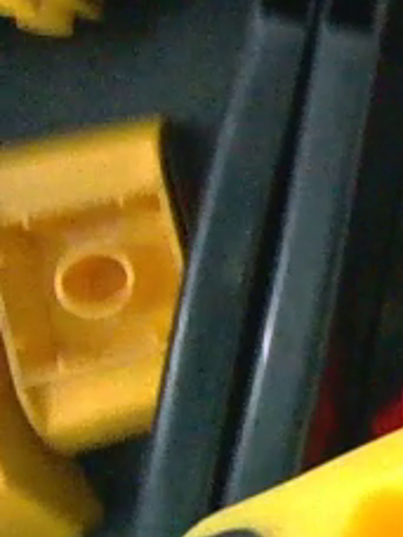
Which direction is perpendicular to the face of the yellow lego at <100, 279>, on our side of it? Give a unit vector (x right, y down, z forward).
x=-0.26, y=-0.03, z=-0.96
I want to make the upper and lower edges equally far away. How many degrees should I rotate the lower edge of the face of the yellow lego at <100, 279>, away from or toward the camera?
Turn it away from the camera by 1°
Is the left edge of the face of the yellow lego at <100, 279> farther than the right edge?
Yes
